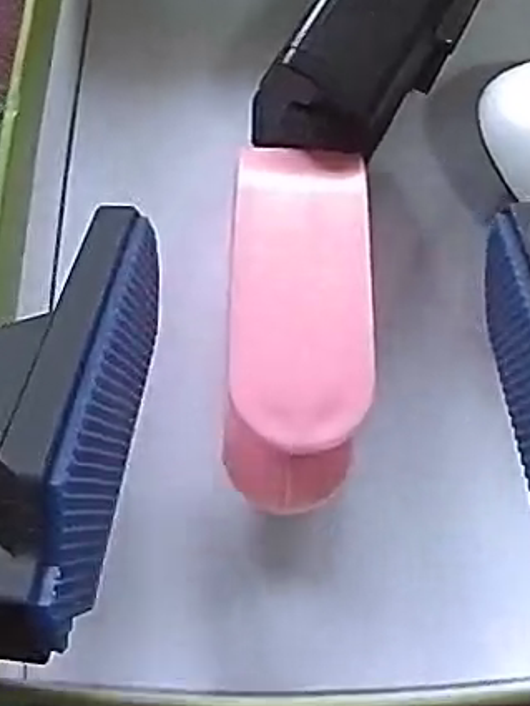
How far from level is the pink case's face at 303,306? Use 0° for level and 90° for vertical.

5°

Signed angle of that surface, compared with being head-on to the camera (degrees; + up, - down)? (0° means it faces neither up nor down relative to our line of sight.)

26

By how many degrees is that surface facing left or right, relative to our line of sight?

Right by 4°

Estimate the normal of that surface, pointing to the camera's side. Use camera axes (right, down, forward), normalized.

(0.03, -0.40, -0.92)

